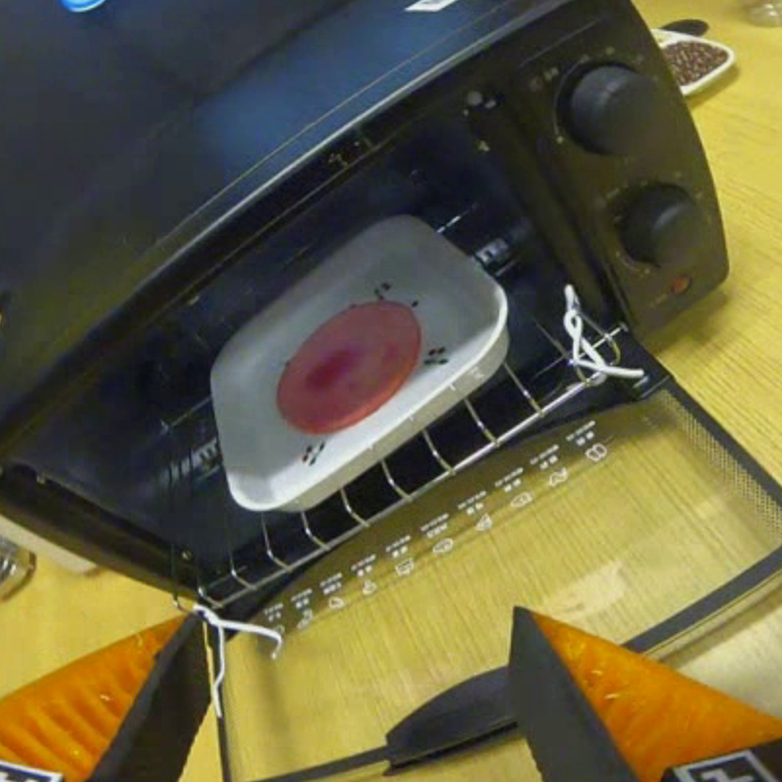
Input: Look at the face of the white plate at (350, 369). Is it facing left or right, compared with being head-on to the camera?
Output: Left
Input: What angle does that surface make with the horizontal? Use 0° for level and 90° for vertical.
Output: 1 degree
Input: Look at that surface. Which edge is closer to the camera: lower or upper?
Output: Lower
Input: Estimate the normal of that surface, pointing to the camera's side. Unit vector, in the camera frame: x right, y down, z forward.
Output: [-0.51, -0.49, -0.71]
